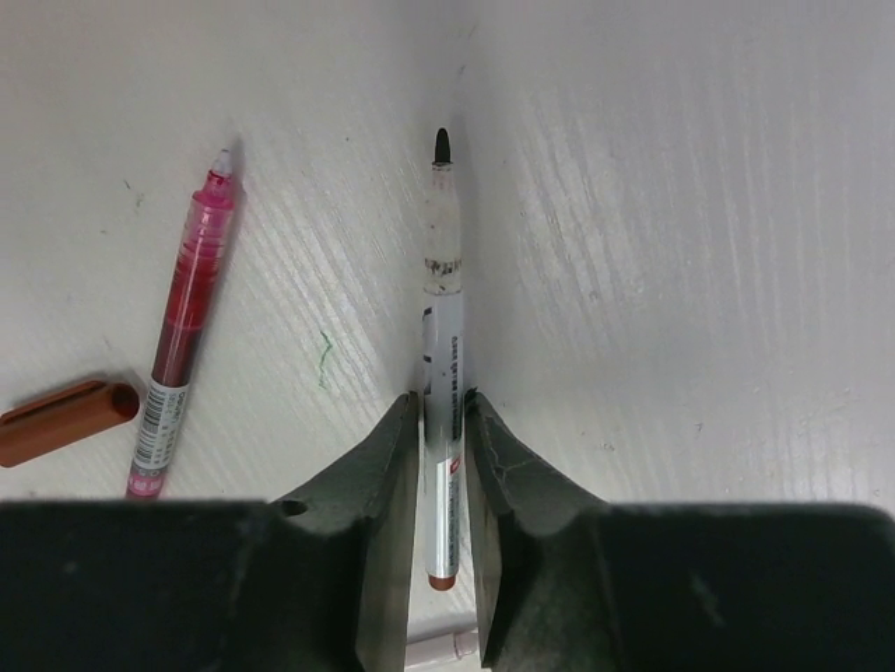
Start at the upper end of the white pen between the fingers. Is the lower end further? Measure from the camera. Yes
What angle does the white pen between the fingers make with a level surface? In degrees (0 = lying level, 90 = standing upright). 3°
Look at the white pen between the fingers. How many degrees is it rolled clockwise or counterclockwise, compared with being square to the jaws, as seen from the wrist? Clockwise by 1°
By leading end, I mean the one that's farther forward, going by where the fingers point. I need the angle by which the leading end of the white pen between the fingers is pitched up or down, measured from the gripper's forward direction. Up by 62°
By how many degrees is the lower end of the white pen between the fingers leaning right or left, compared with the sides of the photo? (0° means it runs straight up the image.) Left by 1°
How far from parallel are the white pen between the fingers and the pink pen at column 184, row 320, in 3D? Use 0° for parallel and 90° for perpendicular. 22°
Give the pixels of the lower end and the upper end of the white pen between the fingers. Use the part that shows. column 440, row 590 and column 445, row 129
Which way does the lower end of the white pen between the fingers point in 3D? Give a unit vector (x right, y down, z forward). [-0.01, 0.93, 0.38]
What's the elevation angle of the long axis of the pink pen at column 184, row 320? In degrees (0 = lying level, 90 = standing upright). 2°
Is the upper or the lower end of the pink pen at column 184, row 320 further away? The lower end
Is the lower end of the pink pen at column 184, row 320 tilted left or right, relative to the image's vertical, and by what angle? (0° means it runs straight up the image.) Left by 13°
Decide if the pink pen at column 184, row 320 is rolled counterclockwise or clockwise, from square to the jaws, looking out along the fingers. Clockwise
